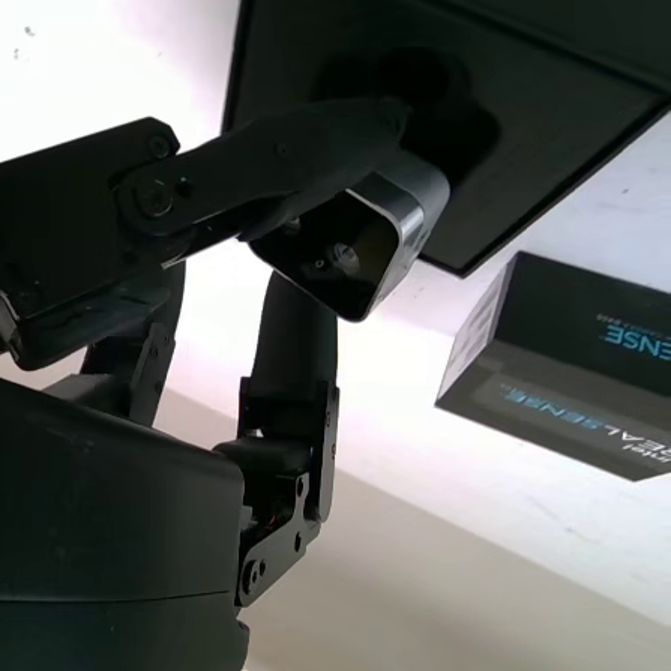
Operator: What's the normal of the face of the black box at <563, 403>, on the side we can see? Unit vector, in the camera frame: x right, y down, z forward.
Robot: (-0.34, 0.85, -0.39)
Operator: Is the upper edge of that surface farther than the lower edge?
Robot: No.
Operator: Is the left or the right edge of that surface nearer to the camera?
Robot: The right edge.
